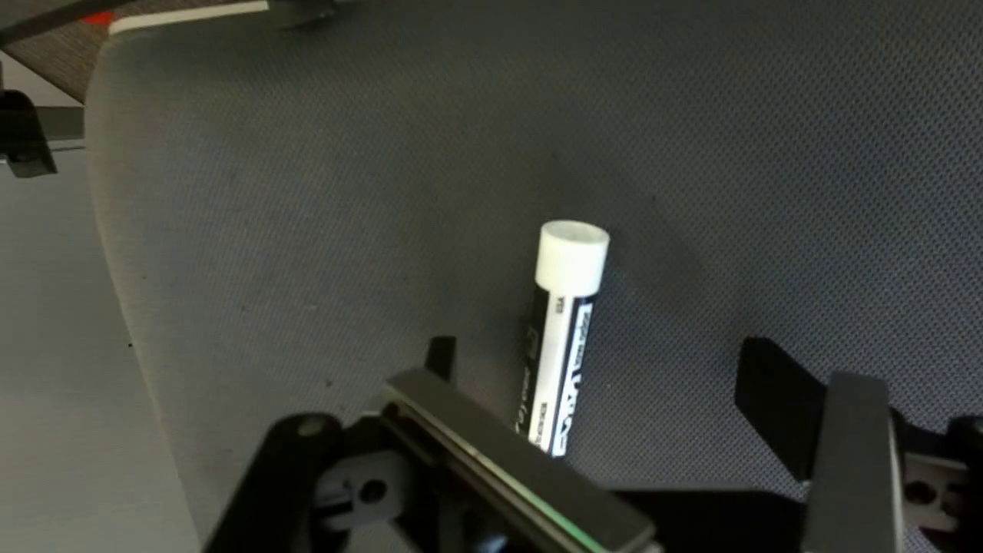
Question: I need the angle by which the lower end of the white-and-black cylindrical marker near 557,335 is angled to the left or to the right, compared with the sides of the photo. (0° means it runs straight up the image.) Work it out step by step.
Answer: Ends: lower 538,453; upper 576,221
Result: 9° to the left

